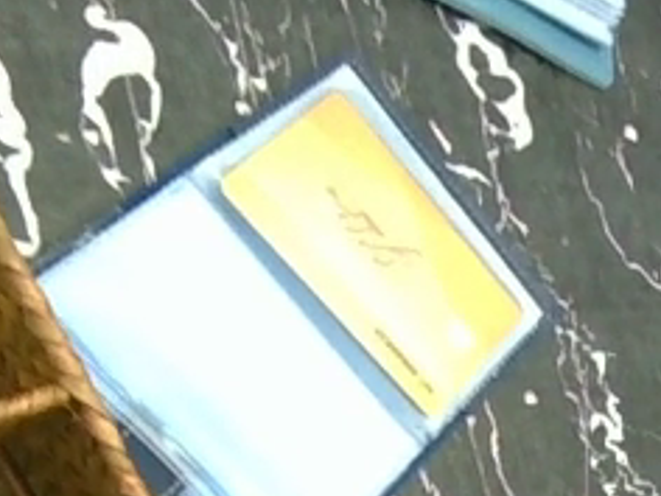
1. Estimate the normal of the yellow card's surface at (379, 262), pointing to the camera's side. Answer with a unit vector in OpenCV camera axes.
(0.49, -0.34, -0.80)
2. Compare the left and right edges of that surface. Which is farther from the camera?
The right edge.
